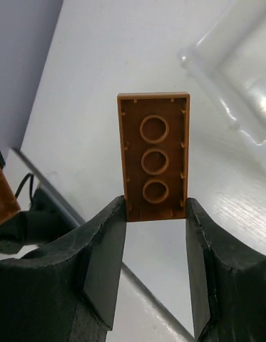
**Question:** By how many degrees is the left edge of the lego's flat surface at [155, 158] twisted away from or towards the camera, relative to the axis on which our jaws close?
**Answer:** 7 degrees towards the camera

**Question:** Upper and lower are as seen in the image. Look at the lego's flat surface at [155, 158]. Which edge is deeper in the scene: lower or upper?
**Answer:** the lower edge

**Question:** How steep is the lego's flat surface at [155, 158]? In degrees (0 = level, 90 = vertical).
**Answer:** 54 degrees

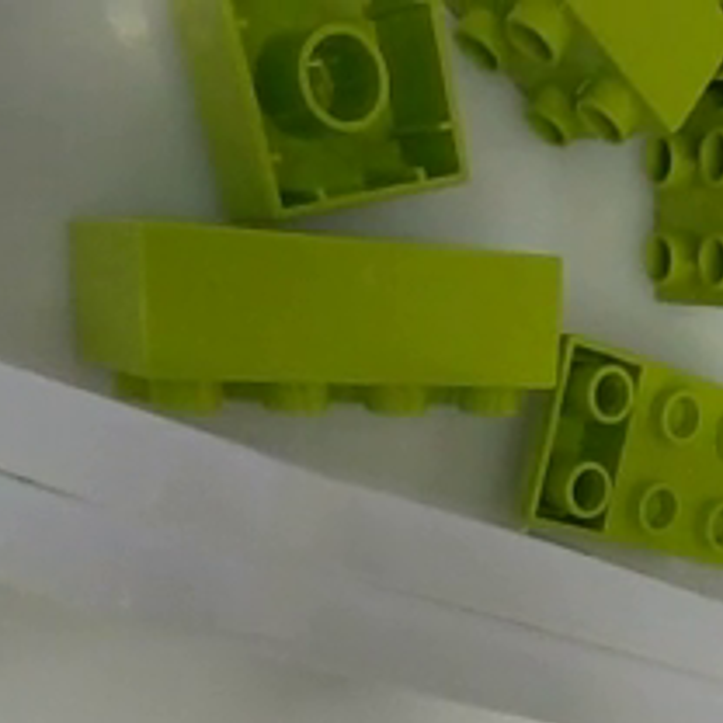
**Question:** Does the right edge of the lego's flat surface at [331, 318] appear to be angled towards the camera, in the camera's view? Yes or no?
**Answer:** no

